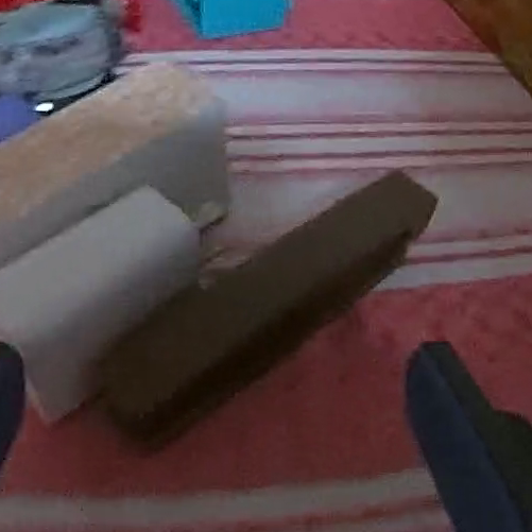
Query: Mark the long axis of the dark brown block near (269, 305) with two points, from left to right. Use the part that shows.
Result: (108, 422) and (425, 181)
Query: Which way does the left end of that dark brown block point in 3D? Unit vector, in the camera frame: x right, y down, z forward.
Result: (-0.73, 0.53, -0.44)
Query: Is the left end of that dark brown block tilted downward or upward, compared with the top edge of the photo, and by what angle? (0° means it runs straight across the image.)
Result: Down by 37 degrees
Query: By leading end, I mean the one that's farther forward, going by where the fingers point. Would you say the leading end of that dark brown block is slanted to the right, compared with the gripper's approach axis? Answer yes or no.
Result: Yes
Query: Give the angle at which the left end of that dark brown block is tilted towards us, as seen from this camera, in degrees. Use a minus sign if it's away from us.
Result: 27
